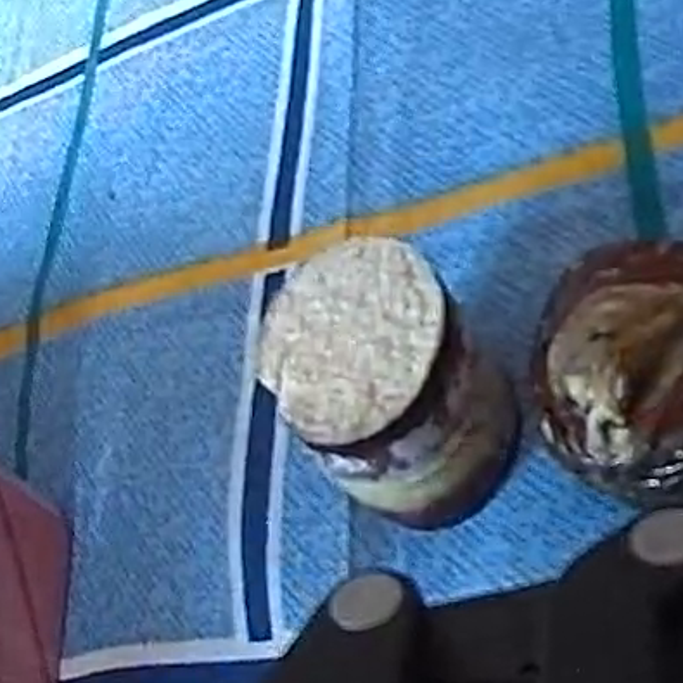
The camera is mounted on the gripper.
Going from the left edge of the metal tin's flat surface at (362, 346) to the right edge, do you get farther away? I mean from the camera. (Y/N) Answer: N
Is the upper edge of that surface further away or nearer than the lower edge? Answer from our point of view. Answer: Further away.
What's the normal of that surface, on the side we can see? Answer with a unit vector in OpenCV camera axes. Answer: [-0.49, -0.47, -0.73]
